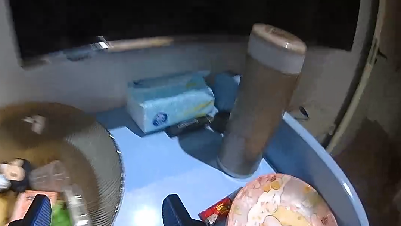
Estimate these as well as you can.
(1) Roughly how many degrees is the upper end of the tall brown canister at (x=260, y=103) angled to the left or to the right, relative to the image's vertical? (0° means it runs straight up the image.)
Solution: 17 degrees to the right
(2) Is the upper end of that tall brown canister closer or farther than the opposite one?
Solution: closer
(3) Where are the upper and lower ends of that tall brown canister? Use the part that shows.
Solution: (x=277, y=28) and (x=232, y=176)
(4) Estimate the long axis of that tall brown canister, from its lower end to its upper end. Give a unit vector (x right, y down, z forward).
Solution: (0.15, -0.81, -0.57)
